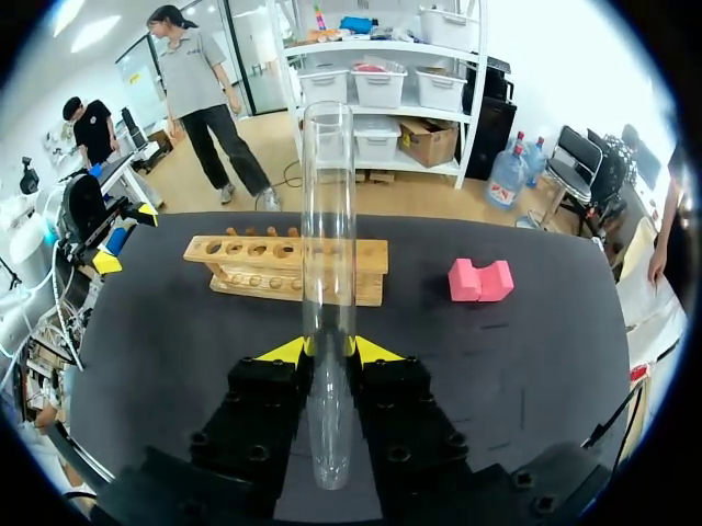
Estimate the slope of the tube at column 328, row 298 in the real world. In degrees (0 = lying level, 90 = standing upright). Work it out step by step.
Ends: lower column 334, row 489; upper column 326, row 102
Axis, upper to lower (right, down, forward): x=0.02, y=1.00, z=-0.07
Up: x=-0.03, y=-0.56, z=-0.83
Result: 30°.
